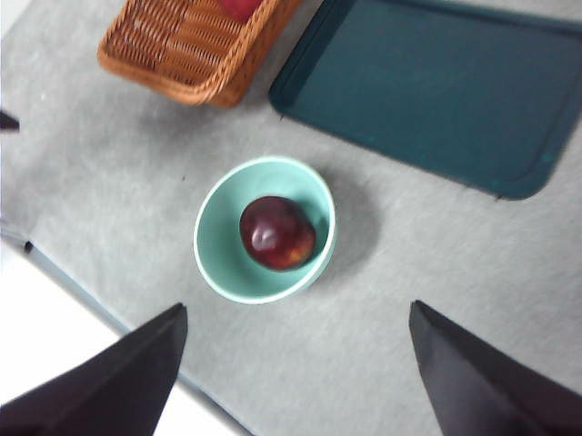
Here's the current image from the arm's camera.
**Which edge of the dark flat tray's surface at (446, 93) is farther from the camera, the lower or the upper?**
upper

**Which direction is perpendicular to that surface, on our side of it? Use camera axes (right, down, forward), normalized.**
(-0.36, -0.33, -0.87)

